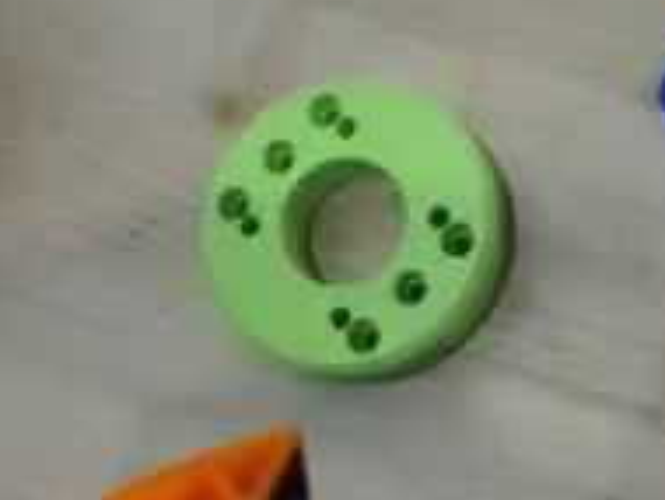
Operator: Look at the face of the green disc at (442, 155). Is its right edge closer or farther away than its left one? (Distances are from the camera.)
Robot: closer
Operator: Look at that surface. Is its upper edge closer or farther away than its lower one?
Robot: farther away
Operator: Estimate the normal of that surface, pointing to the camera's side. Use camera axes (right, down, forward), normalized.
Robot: x=-0.33, y=-0.25, z=-0.91
